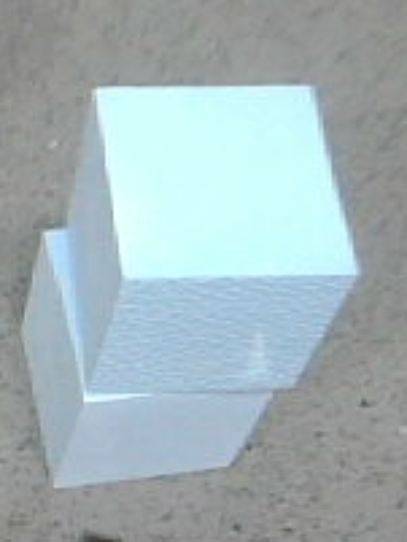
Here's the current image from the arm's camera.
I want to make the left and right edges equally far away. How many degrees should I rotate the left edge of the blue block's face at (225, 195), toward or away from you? Turn it 17° away from me
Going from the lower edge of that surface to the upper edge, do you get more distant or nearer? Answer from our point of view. More distant
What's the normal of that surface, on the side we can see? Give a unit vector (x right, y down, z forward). [0.22, -0.55, -0.81]
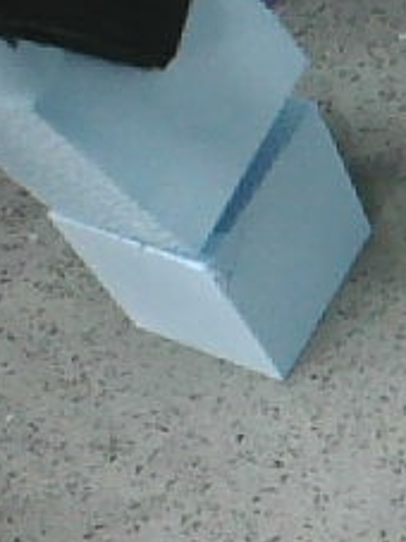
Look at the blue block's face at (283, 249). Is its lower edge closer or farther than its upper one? Farther
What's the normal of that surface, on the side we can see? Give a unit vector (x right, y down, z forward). [0.78, 0.27, -0.57]
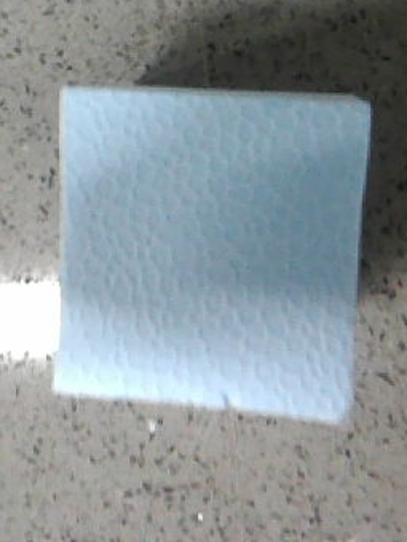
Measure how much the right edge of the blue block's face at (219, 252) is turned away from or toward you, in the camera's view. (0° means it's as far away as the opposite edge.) 7° toward
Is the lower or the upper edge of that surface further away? Lower
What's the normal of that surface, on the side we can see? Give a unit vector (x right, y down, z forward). [-0.13, 0.21, -0.97]
